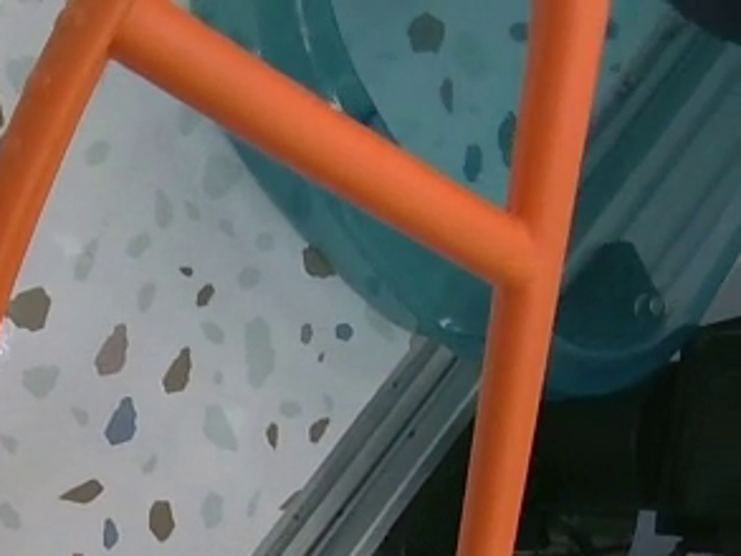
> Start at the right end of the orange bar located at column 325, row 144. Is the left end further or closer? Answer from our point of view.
Closer
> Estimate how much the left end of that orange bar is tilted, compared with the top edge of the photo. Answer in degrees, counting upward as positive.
32
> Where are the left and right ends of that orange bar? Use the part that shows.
column 124, row 20 and column 531, row 272
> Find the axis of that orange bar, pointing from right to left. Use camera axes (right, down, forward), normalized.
(-0.73, -0.46, -0.51)
